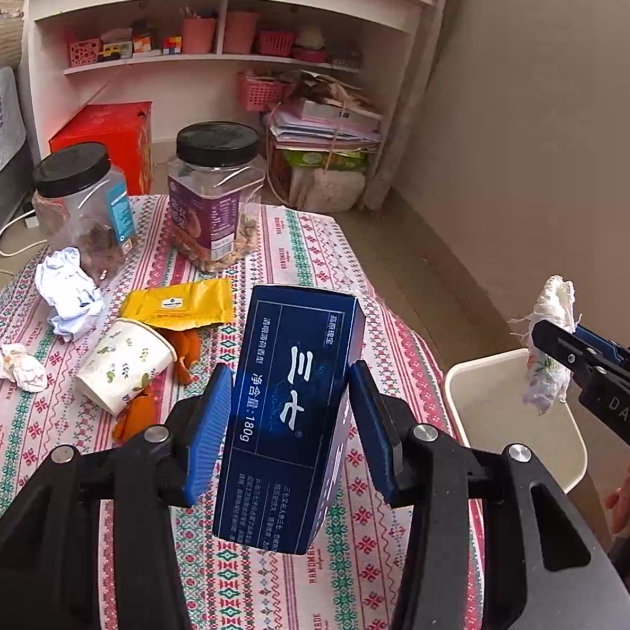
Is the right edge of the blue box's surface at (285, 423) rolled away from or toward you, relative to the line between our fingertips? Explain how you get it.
Normal (right, down, forward): [-0.06, -0.16, -0.98]
Line between the fingertips: [1.00, 0.00, 0.09]
Result: toward me
